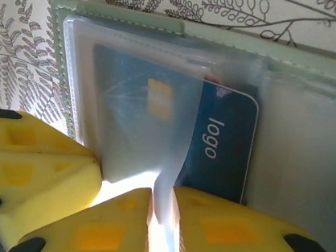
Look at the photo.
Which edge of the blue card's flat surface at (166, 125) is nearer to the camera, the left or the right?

The right edge

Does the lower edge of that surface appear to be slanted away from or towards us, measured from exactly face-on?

Away from us

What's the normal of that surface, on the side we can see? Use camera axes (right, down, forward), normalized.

[-0.68, 0.31, -0.67]

